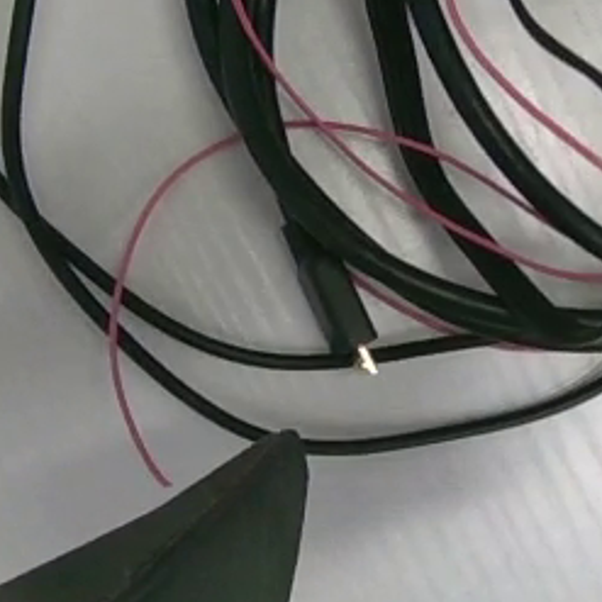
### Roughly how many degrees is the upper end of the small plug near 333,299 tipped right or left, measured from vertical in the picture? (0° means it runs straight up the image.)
Left by 28°

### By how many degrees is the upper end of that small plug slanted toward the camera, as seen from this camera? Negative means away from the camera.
6

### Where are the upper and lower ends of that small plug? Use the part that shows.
292,222 and 373,375

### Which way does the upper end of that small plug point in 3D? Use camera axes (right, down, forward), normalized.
(-0.46, -0.88, -0.08)

